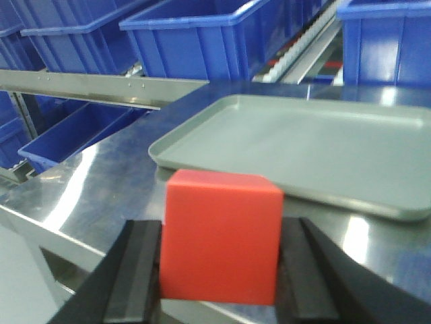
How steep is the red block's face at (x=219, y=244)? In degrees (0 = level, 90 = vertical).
66 degrees
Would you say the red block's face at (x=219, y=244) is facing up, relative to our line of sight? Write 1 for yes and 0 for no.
0
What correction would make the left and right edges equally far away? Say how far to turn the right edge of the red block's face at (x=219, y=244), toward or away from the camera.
Turn it 4 degrees toward the camera
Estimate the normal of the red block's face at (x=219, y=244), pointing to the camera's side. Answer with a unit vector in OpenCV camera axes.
[0.05, 0.10, -0.99]
